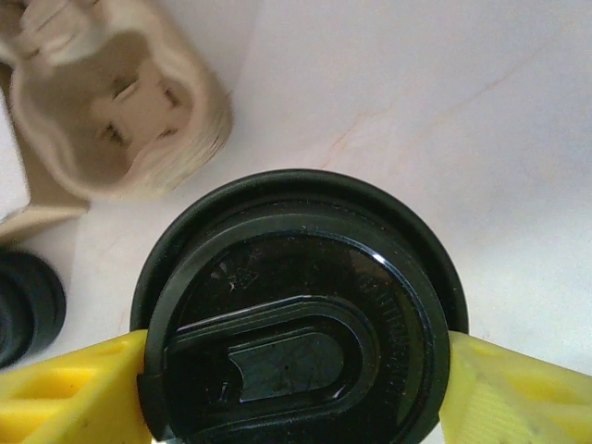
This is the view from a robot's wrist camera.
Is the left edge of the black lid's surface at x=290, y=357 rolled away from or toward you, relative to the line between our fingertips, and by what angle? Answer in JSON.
{"direction": "none", "degrees": 0}

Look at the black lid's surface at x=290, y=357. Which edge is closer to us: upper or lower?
Upper.

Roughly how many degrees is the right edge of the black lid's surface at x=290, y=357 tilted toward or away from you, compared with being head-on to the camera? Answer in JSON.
{"direction": "toward", "degrees": 1}

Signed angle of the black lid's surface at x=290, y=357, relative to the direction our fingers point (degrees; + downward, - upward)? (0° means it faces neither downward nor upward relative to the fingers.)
-22

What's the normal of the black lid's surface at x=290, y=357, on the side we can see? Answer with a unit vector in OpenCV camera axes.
(0.00, 0.08, -1.00)

